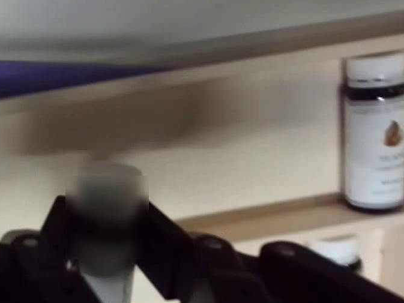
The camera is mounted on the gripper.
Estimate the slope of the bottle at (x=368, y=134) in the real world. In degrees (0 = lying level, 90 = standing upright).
5 degrees.

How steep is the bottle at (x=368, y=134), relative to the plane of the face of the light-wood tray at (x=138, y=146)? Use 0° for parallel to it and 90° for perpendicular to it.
6 degrees.

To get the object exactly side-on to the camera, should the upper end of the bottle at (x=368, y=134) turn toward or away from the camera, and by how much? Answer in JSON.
{"turn": "away", "degrees": 12}

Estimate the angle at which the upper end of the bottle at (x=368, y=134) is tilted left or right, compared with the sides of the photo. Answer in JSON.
{"direction": "left", "degrees": 2}

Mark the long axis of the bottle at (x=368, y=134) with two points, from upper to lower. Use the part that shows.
(x=365, y=55) and (x=371, y=212)

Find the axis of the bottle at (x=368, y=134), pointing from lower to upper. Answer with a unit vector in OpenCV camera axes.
(-0.11, -0.97, -0.21)

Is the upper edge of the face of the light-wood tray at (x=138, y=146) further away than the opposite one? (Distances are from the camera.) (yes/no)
No.

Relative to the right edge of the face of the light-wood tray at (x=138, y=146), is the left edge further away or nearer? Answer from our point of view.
Nearer.

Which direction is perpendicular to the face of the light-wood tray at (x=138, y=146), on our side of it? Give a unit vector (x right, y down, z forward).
(0.46, 0.24, -0.86)

